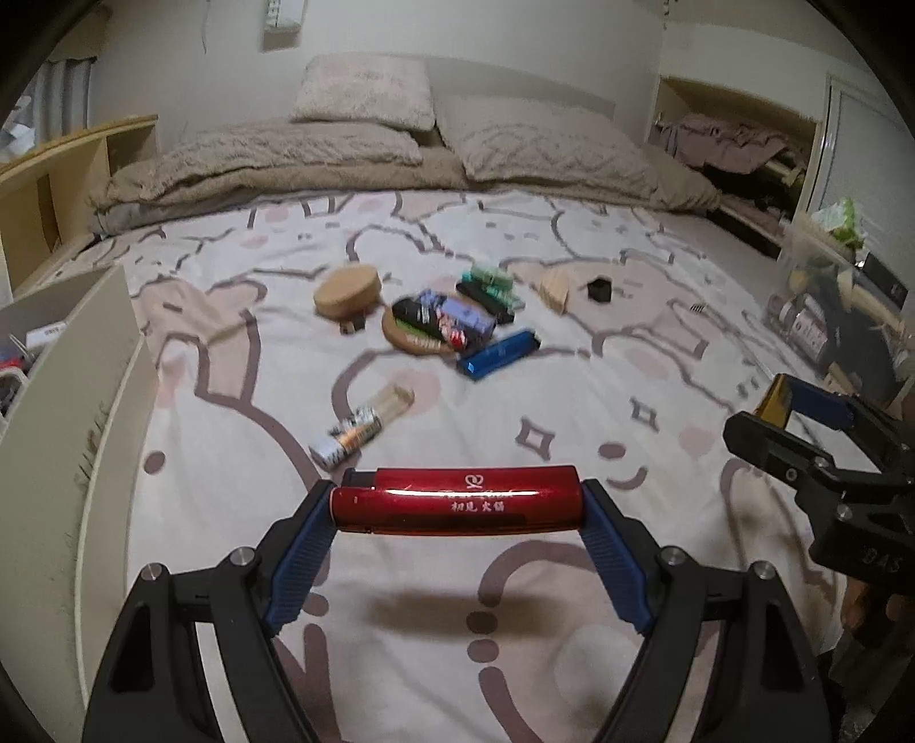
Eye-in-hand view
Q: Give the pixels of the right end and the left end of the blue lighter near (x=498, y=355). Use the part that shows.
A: (x=537, y=336) and (x=459, y=375)
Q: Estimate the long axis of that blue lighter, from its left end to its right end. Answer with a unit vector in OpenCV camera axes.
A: x=0.75, y=-0.37, z=0.54
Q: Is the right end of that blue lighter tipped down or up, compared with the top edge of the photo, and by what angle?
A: 27° up.
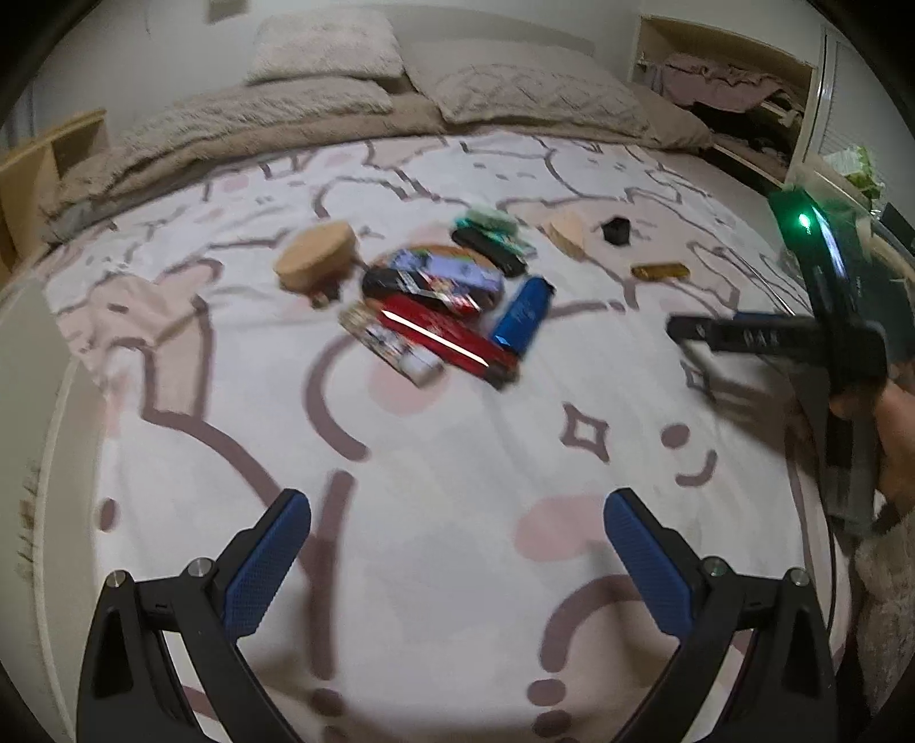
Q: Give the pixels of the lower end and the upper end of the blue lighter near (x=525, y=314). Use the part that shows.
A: (x=505, y=349) and (x=545, y=279)
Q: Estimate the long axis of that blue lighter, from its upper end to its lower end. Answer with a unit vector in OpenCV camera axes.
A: x=-0.44, y=0.66, z=-0.61
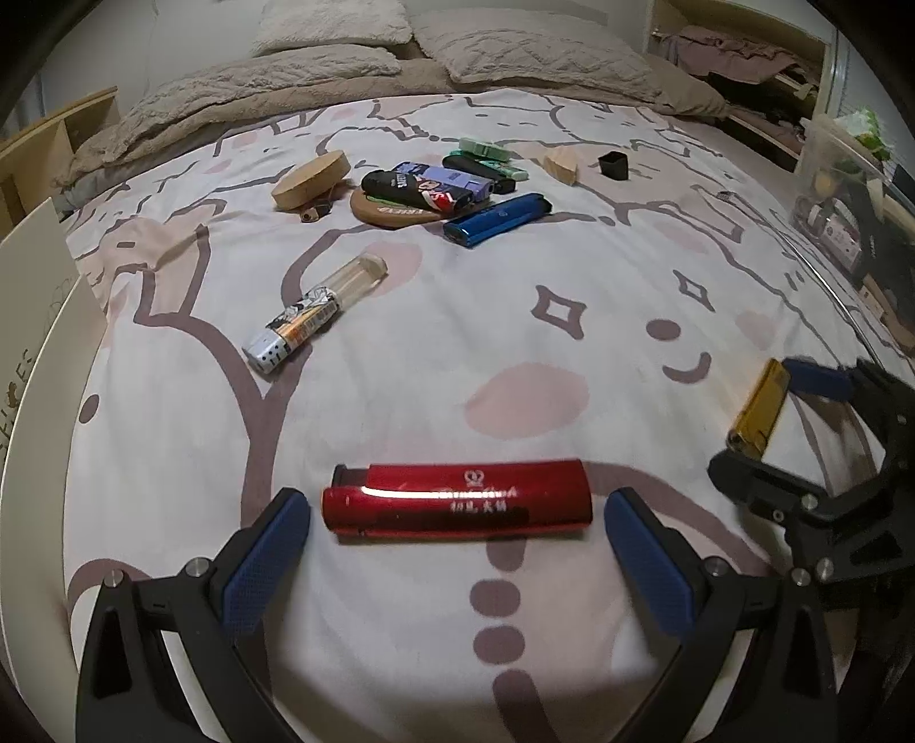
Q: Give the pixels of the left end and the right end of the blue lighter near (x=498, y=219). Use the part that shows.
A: (x=447, y=241) and (x=550, y=199)
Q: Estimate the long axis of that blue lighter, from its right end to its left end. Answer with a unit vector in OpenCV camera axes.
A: x=-0.73, y=0.54, z=-0.42
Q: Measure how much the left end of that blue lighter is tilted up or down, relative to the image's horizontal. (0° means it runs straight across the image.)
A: 22° down.
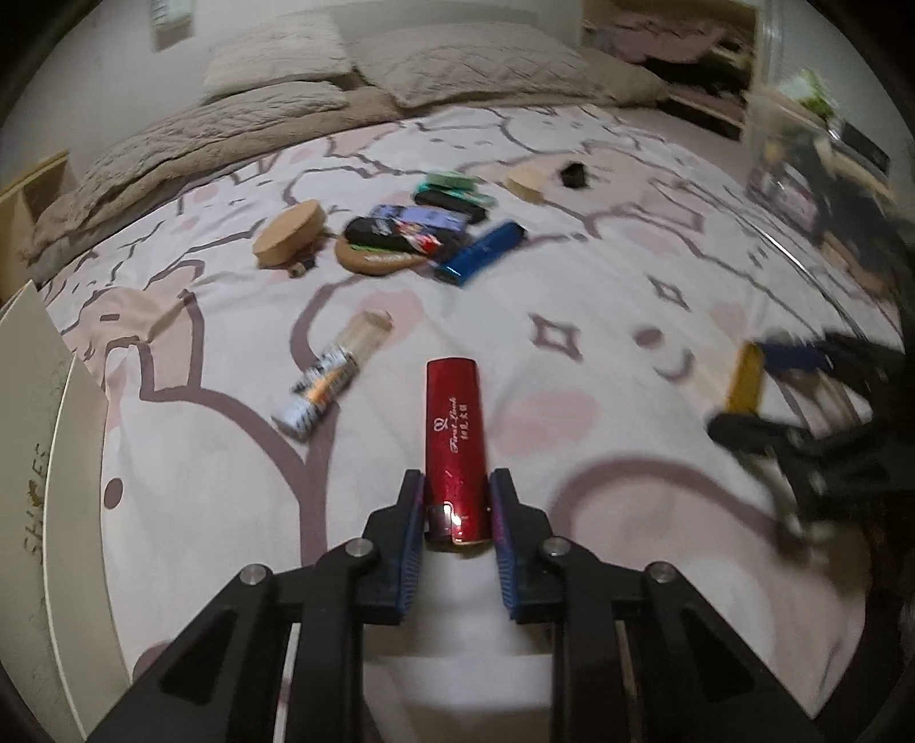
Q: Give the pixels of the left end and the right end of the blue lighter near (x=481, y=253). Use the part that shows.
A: (x=441, y=284) and (x=522, y=224)
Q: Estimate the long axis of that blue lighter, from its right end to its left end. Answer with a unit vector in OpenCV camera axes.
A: x=-0.60, y=0.64, z=-0.49
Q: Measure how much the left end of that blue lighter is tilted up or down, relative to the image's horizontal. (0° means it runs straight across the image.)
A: 37° down.
